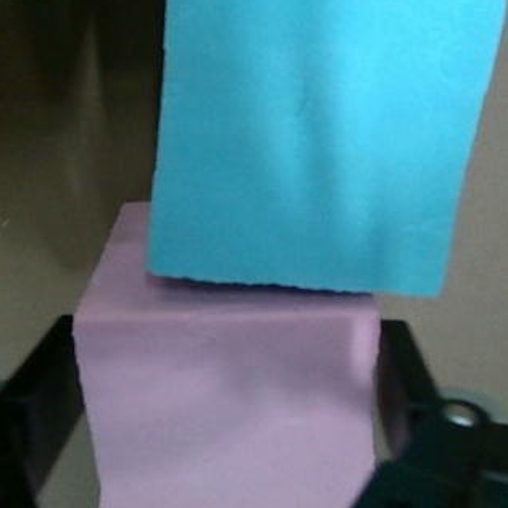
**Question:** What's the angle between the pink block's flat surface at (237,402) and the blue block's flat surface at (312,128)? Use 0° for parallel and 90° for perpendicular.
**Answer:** 4°.

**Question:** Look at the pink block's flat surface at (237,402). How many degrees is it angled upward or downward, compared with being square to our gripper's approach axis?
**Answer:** Downward by 17°.

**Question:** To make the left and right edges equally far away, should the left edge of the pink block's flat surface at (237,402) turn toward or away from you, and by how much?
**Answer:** Turn it toward me by 2°.

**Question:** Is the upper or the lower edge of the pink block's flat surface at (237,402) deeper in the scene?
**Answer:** The lower edge.

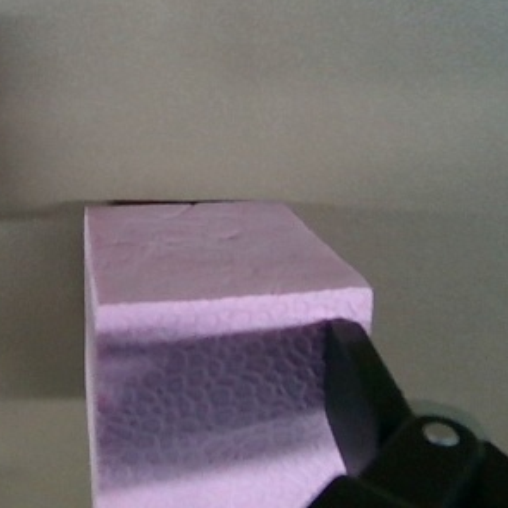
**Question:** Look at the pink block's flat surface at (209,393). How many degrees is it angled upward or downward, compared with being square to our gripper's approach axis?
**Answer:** Downward by 4°.

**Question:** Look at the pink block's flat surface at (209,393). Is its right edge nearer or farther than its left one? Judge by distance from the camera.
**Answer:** Farther.

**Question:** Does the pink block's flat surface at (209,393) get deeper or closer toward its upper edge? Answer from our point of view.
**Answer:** Closer.

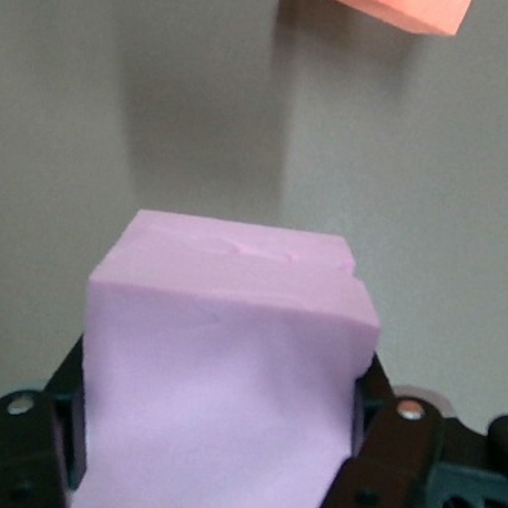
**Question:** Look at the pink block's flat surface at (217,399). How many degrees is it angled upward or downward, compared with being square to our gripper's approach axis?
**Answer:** 0°.

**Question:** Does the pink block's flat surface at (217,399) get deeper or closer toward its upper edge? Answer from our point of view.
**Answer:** Closer.

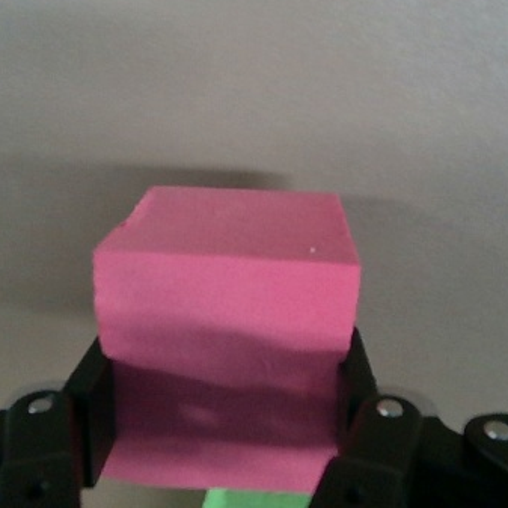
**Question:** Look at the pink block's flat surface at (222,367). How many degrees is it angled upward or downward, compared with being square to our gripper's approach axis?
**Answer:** Downward by 11°.

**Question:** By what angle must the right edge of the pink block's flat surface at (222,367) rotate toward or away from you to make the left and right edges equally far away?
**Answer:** Turn it away from me by 6°.

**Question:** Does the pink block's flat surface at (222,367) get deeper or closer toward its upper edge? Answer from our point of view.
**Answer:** Closer.

